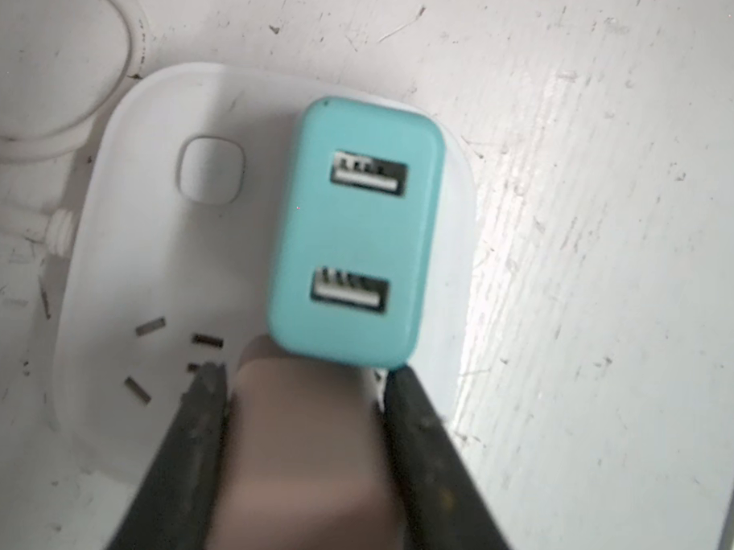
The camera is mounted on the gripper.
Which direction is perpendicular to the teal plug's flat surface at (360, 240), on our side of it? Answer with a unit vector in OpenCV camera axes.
[0.14, 0.17, -0.98]
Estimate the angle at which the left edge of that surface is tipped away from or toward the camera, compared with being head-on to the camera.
7 degrees toward the camera.
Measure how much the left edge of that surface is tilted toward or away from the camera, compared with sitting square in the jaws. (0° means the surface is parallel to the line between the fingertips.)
1 degree toward the camera.
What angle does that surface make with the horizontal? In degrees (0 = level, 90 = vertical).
1 degree.
